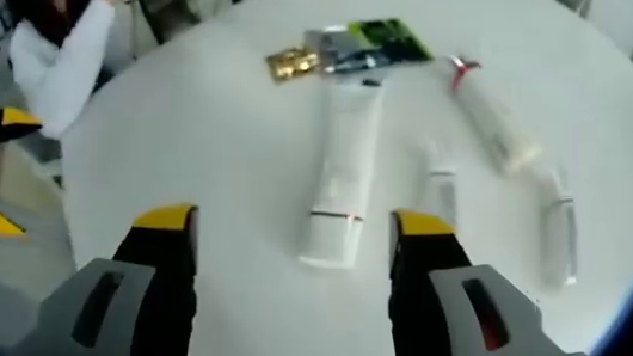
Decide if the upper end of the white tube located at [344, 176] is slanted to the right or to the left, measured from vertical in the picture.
Right.
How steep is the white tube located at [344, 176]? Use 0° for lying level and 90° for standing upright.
11°.
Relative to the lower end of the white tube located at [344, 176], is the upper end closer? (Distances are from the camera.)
No.
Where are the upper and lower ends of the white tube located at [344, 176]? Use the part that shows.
[354, 83] and [328, 267]
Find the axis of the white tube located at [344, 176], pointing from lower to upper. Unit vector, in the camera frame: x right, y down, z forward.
x=0.18, y=-0.79, z=0.59
